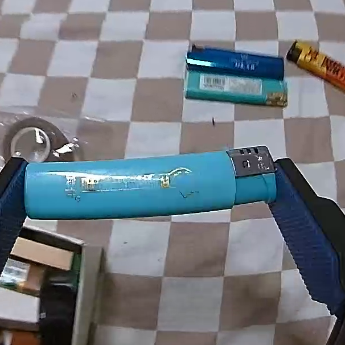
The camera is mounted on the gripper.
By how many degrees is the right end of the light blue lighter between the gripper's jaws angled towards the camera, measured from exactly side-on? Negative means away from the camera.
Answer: 0
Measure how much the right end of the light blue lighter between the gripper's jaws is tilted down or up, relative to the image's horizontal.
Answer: 5 degrees up
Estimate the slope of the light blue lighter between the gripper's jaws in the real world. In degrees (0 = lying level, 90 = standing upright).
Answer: 3 degrees
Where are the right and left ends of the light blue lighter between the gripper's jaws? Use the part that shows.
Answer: [277, 172] and [23, 194]
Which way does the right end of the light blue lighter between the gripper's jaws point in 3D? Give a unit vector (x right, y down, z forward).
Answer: x=0.99, y=-0.10, z=0.06
